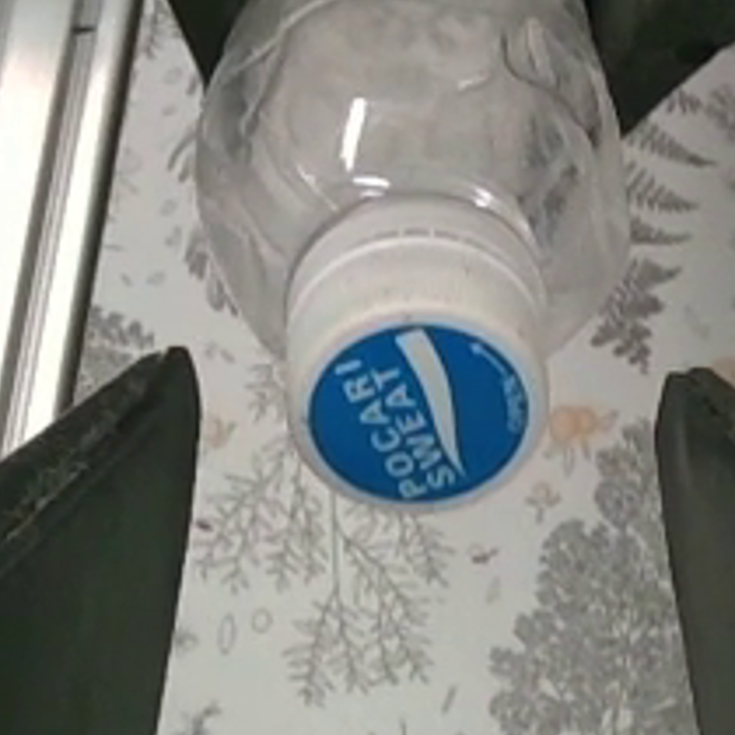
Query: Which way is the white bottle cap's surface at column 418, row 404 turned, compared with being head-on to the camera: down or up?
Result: Down.
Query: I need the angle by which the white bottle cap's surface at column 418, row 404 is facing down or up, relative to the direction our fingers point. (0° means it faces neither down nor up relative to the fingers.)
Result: 19° up.
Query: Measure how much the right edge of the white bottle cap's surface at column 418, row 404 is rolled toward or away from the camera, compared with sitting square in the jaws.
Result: 2° away.
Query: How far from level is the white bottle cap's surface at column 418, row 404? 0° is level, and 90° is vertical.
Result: 48°.
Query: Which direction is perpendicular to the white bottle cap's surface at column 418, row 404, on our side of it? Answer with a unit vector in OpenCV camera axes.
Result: (-0.01, 0.59, -0.80)
